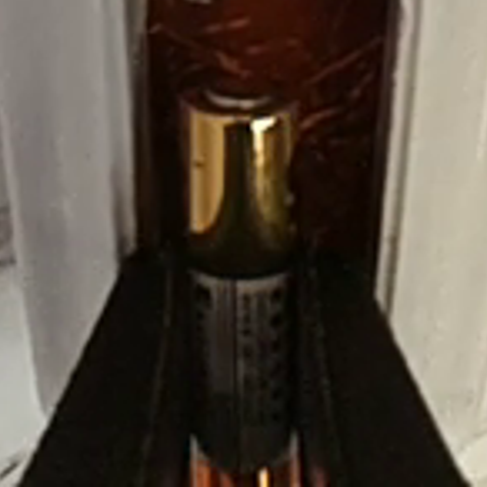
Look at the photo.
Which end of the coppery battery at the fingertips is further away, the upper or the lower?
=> the lower end
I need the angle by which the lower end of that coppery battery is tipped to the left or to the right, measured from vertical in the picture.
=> 0°
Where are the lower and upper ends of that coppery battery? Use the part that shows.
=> (243, 481) and (241, 94)
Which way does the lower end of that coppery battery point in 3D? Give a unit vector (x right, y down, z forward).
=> (0.01, 0.92, 0.39)
